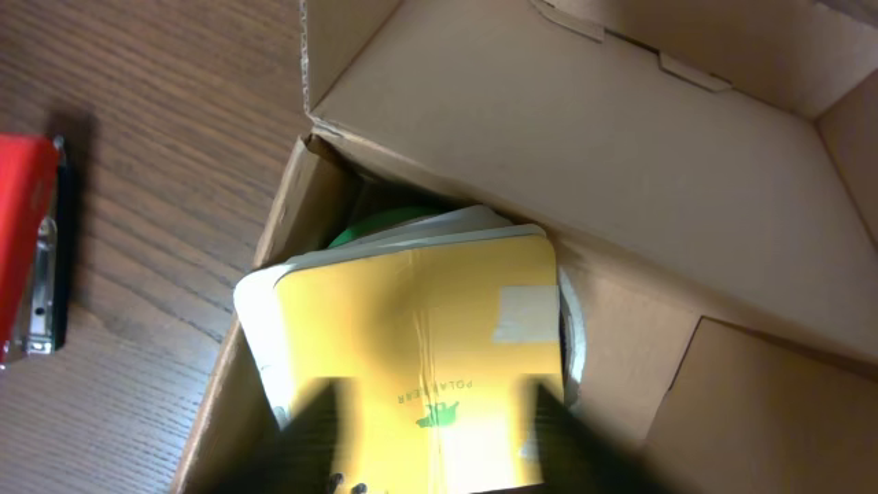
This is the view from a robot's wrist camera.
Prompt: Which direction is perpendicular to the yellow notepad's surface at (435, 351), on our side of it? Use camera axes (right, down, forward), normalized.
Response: x=0.16, y=0.10, z=-0.98

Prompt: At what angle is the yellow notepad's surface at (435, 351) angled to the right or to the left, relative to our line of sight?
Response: right by 9°

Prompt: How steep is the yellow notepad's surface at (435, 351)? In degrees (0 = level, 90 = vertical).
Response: 7°

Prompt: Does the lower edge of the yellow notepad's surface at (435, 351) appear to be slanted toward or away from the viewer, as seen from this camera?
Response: away

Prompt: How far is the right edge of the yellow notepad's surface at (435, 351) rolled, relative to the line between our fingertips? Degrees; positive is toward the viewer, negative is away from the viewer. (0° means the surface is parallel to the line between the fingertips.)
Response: -9

